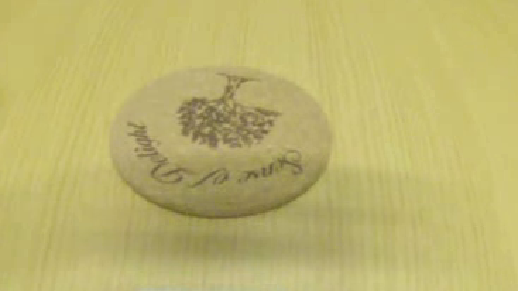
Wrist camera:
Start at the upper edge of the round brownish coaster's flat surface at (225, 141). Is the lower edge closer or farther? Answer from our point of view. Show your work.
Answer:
Normal (right, down, forward): x=0.06, y=-0.65, z=-0.76
Result: closer
